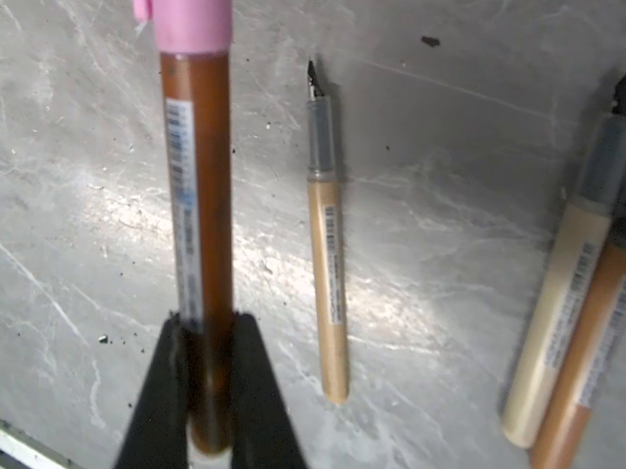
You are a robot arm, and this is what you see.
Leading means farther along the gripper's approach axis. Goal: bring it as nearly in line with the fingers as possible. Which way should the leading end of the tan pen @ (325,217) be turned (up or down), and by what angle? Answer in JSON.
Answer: {"turn": "down", "degrees": 62}
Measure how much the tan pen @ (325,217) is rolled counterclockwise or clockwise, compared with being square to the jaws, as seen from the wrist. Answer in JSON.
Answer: {"direction": "counterclockwise", "degrees": 4}
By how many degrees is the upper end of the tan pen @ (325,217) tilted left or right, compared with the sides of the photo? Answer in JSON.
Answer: {"direction": "left", "degrees": 4}
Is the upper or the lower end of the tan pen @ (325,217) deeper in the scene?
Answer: lower
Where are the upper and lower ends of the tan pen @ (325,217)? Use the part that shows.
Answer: (316,61) and (337,403)
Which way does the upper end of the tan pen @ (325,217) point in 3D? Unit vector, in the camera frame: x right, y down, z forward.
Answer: [-0.03, -0.96, -0.29]
